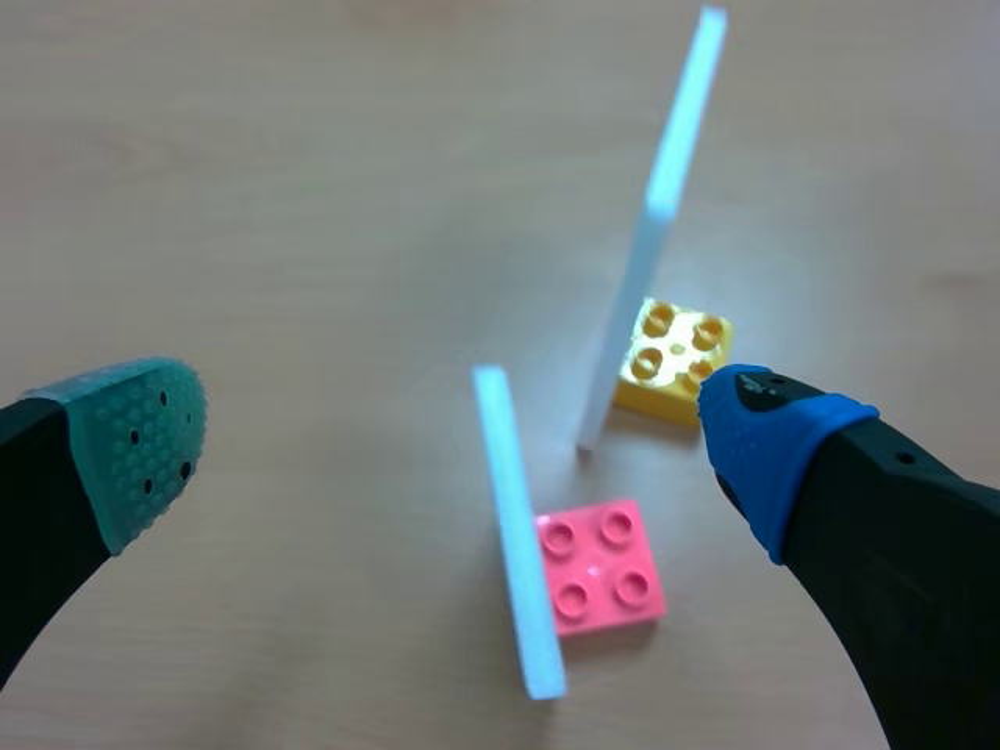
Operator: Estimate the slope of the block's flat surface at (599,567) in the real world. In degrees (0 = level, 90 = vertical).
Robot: 5°
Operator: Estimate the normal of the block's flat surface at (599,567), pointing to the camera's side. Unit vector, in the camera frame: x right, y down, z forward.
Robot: [-0.06, -0.37, -0.93]
